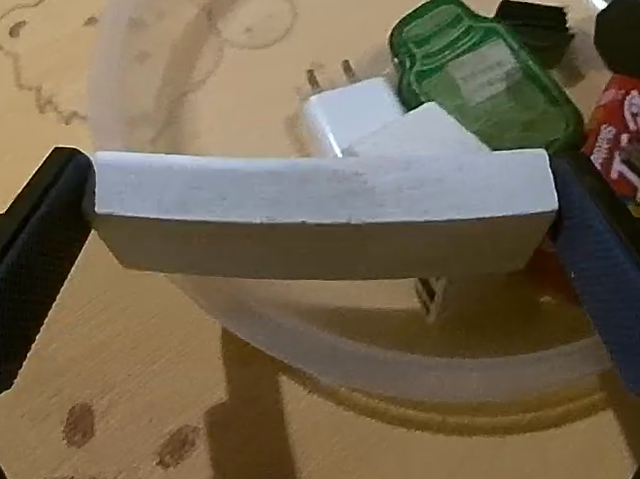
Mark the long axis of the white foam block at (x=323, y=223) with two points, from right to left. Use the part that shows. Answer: (x=556, y=214) and (x=90, y=208)
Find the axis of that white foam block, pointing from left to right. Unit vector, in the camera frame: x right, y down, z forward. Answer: (1.00, 0.01, 0.04)
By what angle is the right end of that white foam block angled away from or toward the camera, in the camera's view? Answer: away by 3°
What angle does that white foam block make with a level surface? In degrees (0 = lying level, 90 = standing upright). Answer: 1°
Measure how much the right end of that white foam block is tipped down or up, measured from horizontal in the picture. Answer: down by 1°
